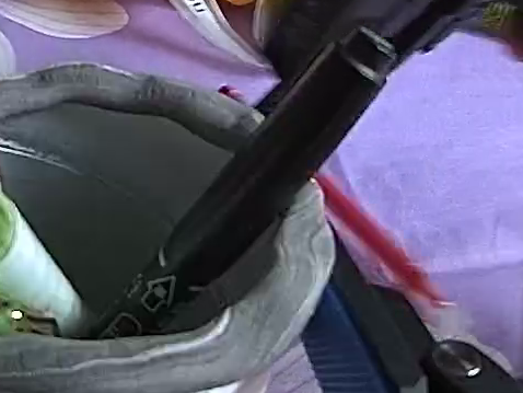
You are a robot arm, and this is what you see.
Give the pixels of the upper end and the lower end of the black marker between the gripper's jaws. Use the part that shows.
(380, 35) and (108, 349)
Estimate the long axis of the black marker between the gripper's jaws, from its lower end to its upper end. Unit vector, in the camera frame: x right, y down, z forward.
x=0.58, y=-0.67, z=-0.47
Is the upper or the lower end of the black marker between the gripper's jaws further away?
the lower end
